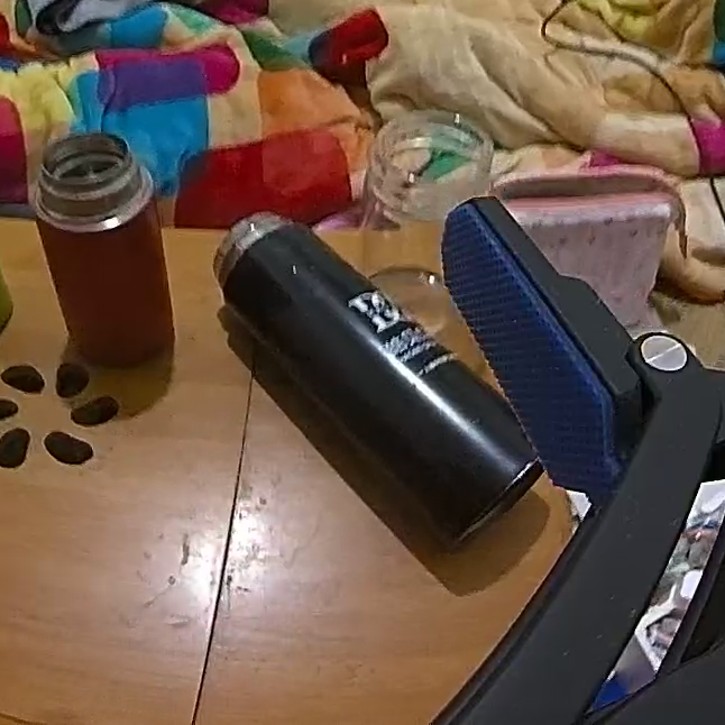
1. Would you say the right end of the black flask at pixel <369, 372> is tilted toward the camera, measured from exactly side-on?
Yes.
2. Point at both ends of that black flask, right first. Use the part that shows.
<509, 507> and <230, 230>
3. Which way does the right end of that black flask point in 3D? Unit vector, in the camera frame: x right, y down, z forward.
x=0.63, y=0.65, z=-0.43
